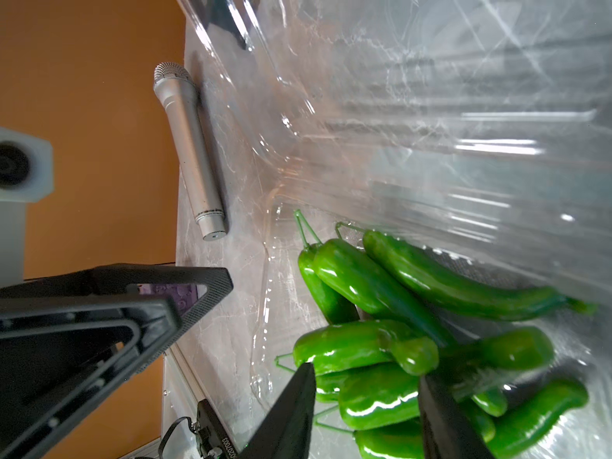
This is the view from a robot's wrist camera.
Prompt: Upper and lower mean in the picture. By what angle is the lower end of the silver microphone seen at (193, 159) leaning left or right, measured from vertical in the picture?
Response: right by 14°

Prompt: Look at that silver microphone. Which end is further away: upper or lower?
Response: upper

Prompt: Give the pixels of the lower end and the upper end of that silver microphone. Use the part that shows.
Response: (214, 240) and (169, 62)

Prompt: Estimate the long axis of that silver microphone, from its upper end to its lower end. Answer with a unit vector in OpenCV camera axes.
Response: x=0.31, y=0.91, z=-0.27

